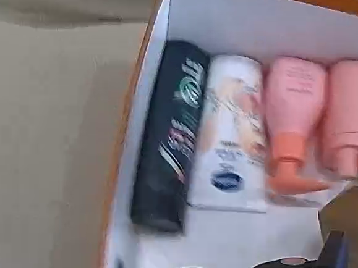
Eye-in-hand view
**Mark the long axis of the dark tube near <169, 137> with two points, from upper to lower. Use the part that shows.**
<191, 42> and <154, 232>

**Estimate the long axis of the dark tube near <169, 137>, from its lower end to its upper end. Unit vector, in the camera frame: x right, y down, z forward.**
(0.17, -0.90, 0.41)

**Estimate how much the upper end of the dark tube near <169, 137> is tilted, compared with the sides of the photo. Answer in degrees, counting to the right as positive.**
11

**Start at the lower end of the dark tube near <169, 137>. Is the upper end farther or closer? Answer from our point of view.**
farther

